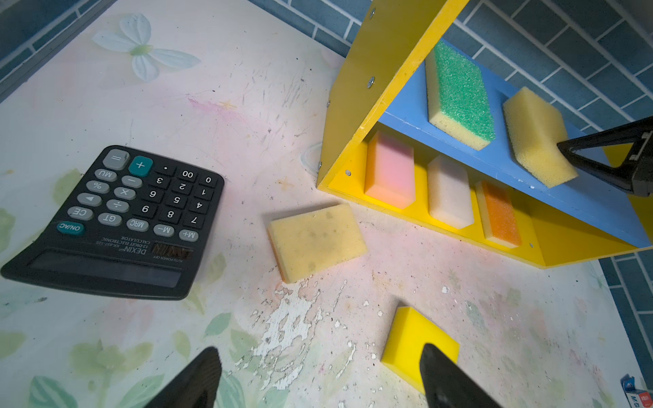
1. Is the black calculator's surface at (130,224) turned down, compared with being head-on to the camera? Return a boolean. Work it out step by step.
Normal (right, down, forward): x=0.41, y=-0.55, z=-0.73
Result: false
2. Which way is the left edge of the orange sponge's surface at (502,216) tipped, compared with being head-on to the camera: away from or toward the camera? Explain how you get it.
Normal (right, down, forward): x=0.30, y=-0.40, z=-0.86
Result: toward
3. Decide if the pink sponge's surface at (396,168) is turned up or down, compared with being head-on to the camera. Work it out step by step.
Normal (right, down, forward): x=0.36, y=-0.42, z=-0.83
Result: up
